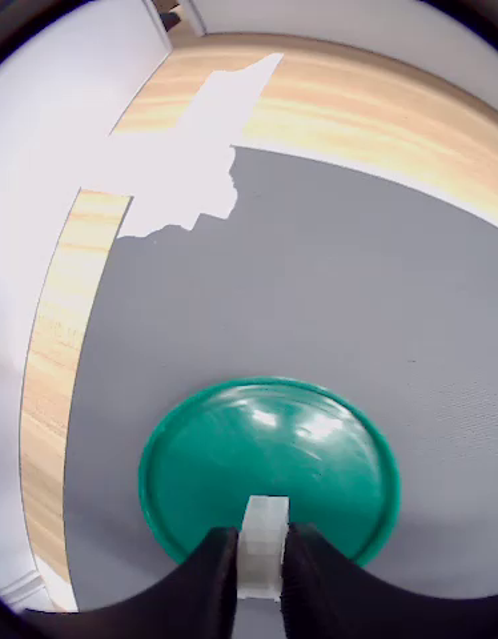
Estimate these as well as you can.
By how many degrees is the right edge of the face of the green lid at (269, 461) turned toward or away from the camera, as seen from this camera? toward by 7 degrees
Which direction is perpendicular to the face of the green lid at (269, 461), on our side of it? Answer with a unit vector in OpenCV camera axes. [-0.18, -0.12, -0.98]
